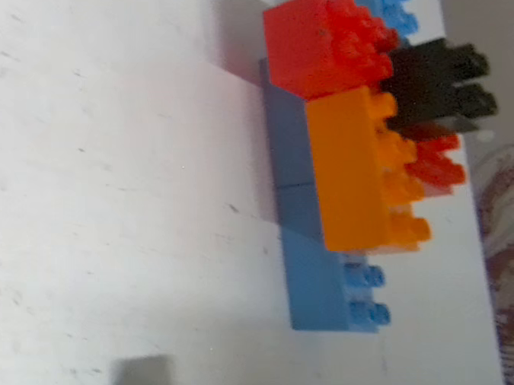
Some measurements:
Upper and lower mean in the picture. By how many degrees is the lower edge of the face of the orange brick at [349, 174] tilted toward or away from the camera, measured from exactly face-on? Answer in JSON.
{"direction": "toward", "degrees": 9}

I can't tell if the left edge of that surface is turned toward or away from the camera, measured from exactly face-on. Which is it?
away

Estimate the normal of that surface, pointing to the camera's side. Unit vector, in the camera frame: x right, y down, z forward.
x=-0.35, y=-0.13, z=-0.93

